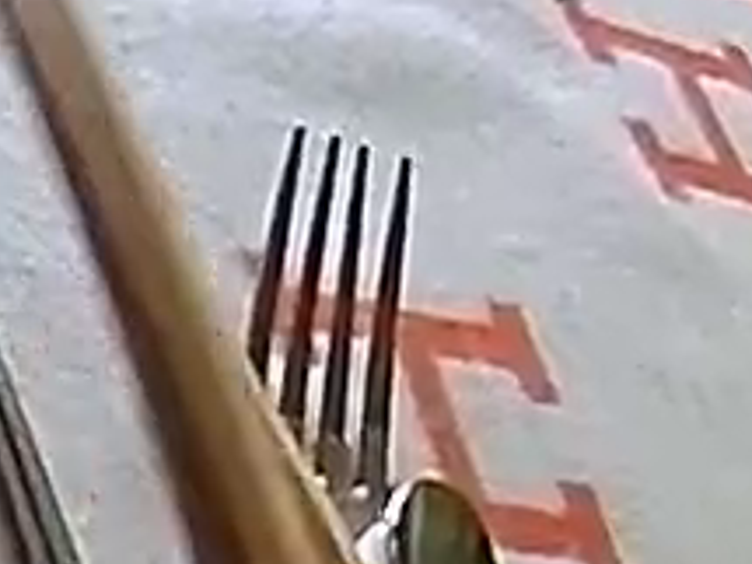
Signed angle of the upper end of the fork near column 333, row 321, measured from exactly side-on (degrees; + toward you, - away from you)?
-46

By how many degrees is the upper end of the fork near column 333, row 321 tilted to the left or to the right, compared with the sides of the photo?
Left by 3°.

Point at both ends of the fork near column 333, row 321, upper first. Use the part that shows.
column 320, row 131 and column 340, row 513

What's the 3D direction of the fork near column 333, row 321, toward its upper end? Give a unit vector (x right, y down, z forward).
(-0.04, -0.69, 0.72)

